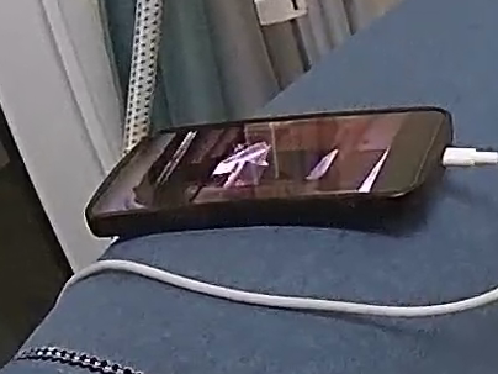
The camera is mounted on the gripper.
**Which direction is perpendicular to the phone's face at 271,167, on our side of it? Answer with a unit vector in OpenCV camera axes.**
[-0.26, -0.84, -0.48]

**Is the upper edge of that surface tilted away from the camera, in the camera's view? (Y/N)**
Y

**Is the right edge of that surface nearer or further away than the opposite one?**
Nearer

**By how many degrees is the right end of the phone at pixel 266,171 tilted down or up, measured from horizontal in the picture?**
Up by 6 degrees

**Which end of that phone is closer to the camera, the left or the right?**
Right

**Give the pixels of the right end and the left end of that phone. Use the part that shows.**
452,158 and 84,194

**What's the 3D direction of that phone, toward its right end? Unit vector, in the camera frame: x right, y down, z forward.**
[0.92, -0.06, -0.39]

